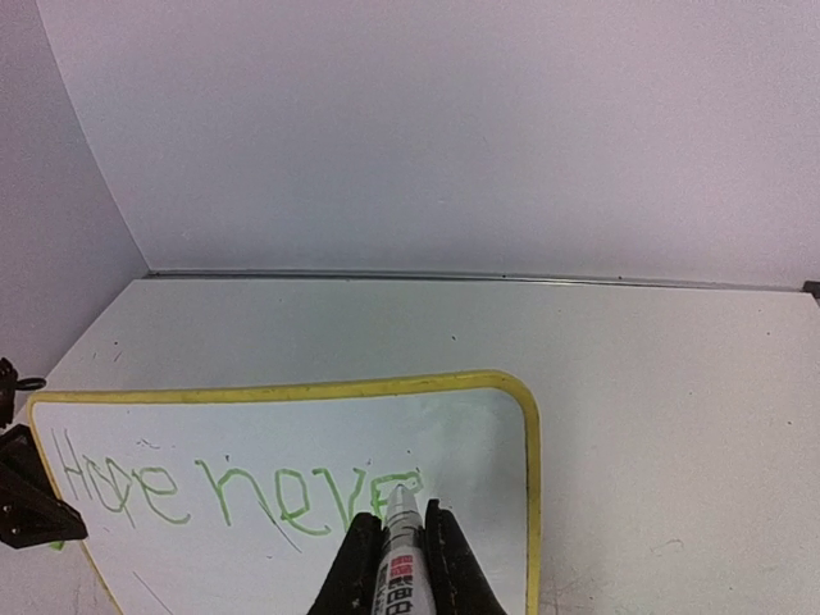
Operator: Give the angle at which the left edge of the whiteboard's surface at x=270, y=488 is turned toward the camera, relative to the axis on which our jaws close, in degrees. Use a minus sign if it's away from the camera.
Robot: -8
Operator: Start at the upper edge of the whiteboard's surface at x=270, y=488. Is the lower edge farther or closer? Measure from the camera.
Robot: farther
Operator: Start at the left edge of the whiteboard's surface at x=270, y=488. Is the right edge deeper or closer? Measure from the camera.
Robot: closer
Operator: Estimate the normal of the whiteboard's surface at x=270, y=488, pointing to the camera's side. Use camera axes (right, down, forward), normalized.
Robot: x=-0.12, y=0.19, z=-0.97
